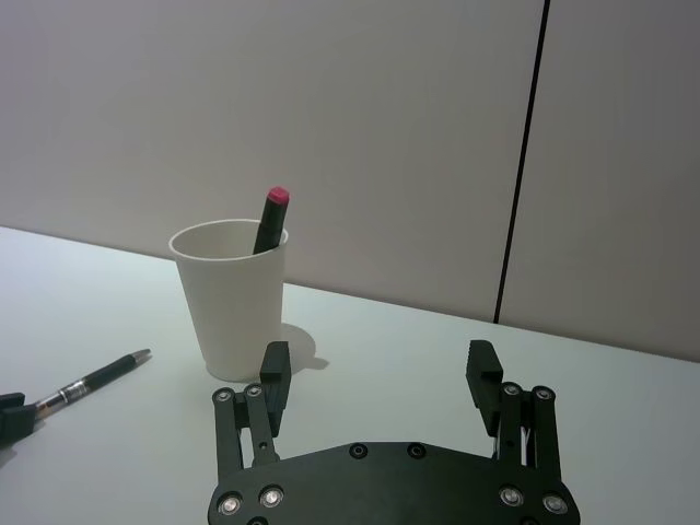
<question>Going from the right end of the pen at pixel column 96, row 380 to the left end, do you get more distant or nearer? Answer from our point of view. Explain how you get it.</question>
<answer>Ends: left column 33, row 413; right column 150, row 351
Axis, right to left (right, down, forward): (-0.58, 0.34, -0.74)
Result: Nearer.</answer>
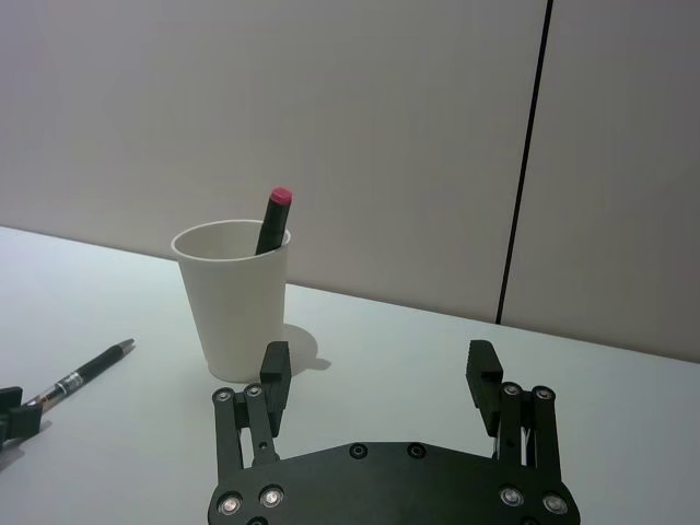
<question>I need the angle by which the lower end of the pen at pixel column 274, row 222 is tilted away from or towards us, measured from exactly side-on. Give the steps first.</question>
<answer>Ends: lower column 264, row 256; upper column 285, row 188
Axis, upper to lower (right, down, forward): (-0.34, 0.76, 0.55)
Result: Away from us by 32 deg.</answer>
